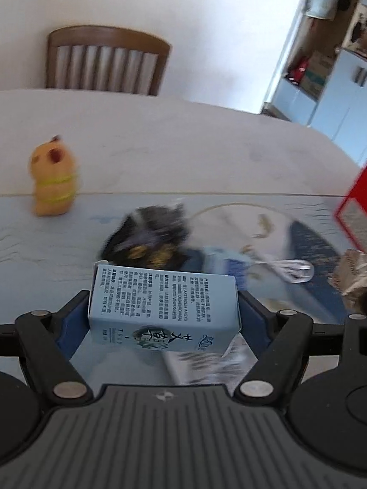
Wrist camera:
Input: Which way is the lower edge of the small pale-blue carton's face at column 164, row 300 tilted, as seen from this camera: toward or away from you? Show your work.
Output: Normal (right, down, forward): (0.12, -0.63, -0.77)
Result: Toward
